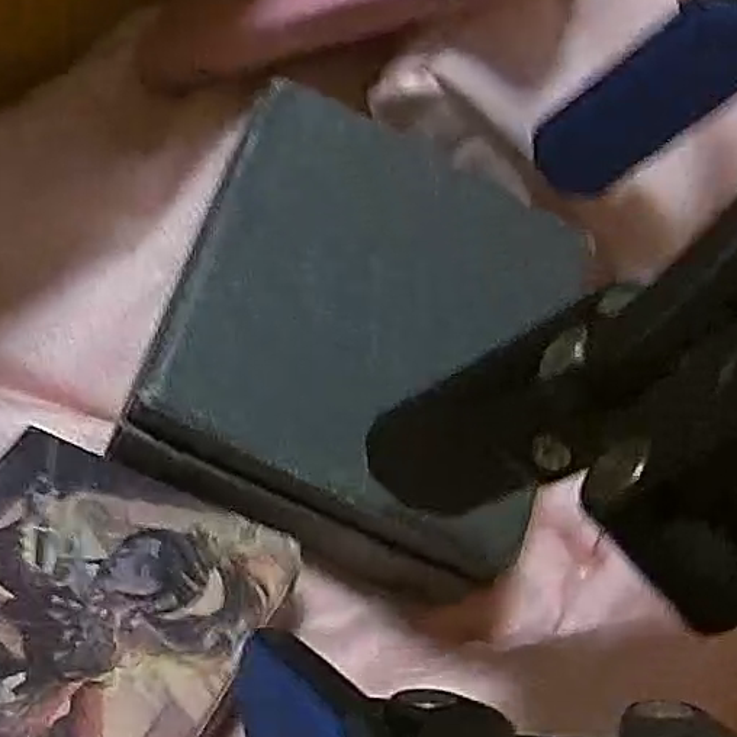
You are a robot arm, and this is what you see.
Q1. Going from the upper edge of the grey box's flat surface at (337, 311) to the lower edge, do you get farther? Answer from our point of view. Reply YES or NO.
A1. NO

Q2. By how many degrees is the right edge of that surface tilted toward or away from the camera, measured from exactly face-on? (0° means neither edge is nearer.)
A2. 19 degrees away

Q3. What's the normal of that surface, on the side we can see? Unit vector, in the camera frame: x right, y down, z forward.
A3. (0.32, -0.35, -0.88)

